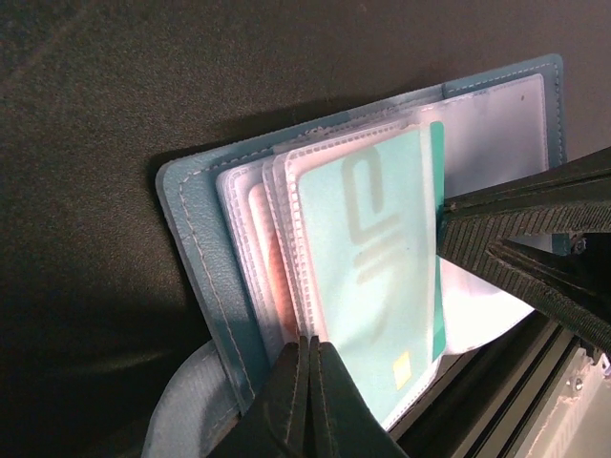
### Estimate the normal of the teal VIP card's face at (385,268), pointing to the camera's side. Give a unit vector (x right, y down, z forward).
(0.67, 0.10, -0.73)

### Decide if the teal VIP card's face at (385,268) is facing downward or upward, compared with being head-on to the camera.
Downward.

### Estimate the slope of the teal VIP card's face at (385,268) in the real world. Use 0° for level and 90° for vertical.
3 degrees.

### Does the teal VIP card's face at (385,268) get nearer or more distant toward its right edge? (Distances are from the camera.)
More distant.

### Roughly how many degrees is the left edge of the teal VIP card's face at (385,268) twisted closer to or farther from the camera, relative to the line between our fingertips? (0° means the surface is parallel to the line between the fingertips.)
43 degrees closer to the camera.

